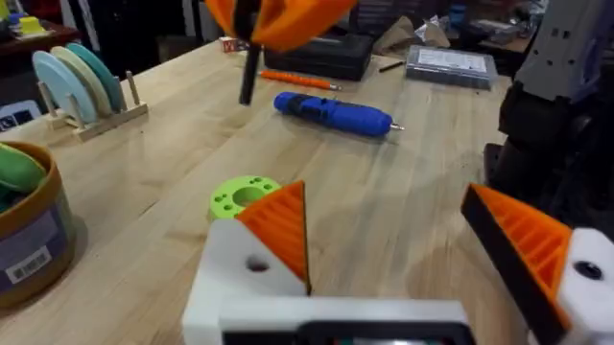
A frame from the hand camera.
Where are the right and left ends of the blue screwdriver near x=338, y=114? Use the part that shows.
x=403, y=130 and x=274, y=99
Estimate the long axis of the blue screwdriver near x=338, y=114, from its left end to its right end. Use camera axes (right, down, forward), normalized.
(0.89, 0.28, -0.35)
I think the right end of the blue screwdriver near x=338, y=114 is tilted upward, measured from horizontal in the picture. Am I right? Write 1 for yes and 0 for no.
0
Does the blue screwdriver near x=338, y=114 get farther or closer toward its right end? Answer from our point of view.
Closer.
